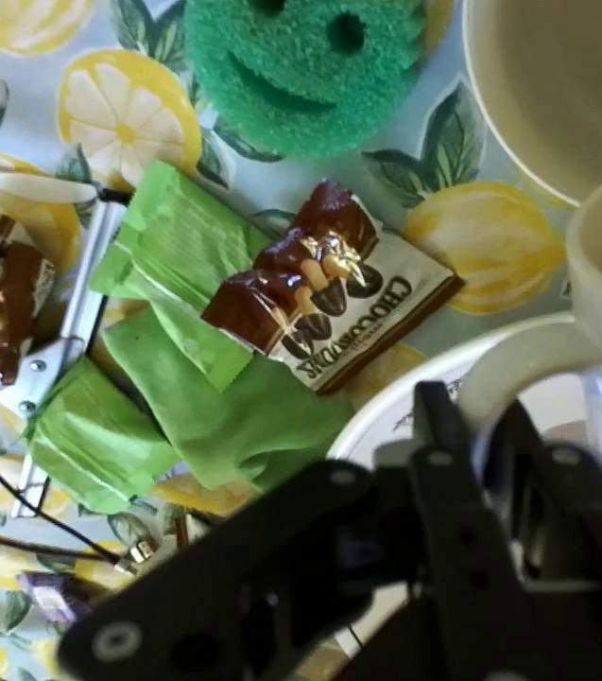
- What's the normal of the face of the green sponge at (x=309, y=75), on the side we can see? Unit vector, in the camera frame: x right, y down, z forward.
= [-0.25, 0.50, -0.83]
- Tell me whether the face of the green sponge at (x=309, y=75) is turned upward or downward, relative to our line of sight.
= downward
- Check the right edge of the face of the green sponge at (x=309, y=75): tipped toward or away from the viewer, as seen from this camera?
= toward the viewer
